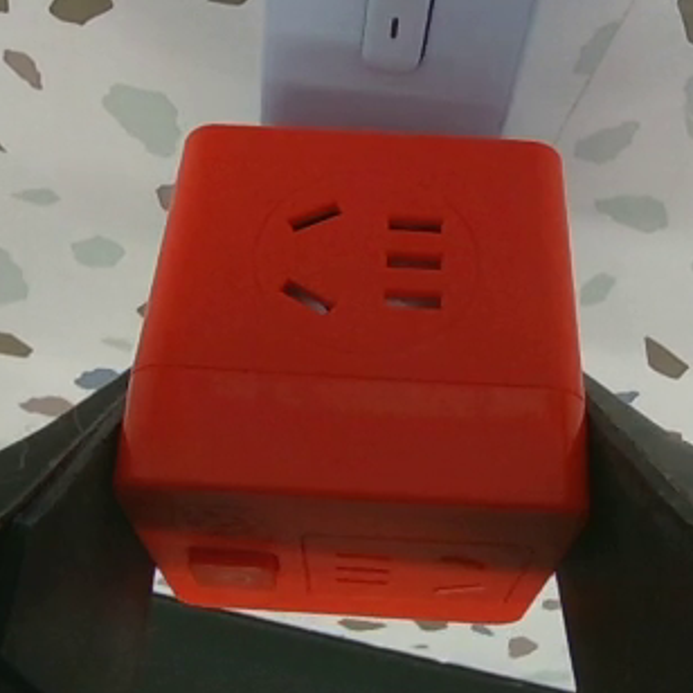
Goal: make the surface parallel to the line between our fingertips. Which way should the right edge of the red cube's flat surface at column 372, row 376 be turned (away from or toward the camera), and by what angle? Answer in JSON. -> {"turn": "toward", "degrees": 2}
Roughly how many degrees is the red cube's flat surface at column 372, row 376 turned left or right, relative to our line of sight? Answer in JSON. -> {"direction": "right", "degrees": 2}
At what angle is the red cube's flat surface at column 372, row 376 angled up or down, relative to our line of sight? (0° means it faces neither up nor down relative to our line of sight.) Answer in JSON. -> {"direction": "up", "degrees": 23}
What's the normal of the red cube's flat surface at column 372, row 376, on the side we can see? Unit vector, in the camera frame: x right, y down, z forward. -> (0.01, -0.41, -0.91)
